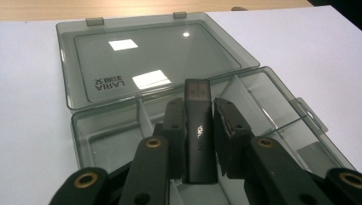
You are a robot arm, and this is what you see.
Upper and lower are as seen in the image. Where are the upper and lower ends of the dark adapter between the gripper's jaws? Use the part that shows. (198, 79) and (201, 184)
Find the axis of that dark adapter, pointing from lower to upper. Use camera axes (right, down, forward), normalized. [0.03, -0.79, 0.61]
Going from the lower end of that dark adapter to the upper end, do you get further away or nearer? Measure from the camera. Further away
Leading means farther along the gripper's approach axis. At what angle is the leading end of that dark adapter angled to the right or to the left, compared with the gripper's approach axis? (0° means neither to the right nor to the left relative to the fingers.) 2 deg right
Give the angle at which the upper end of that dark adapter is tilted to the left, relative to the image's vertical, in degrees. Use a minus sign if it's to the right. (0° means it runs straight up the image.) 2
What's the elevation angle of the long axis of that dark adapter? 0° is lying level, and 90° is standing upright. 5 deg
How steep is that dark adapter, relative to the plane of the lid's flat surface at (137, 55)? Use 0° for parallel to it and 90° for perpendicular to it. 5 deg
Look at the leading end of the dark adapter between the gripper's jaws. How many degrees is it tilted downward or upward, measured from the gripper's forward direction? 35 deg up
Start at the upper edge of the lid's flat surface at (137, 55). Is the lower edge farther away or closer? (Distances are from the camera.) Closer
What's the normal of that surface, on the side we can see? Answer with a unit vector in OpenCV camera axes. [0.21, -0.51, -0.83]
